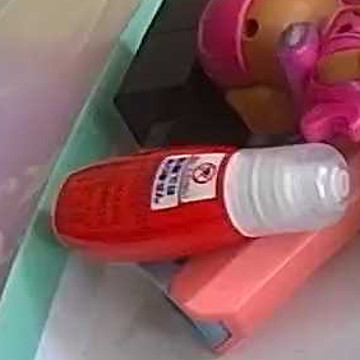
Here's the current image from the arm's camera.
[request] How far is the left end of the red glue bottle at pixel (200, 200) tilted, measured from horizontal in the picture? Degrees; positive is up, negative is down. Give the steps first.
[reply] Ends: left (52, 222); right (350, 183)
Result: -8
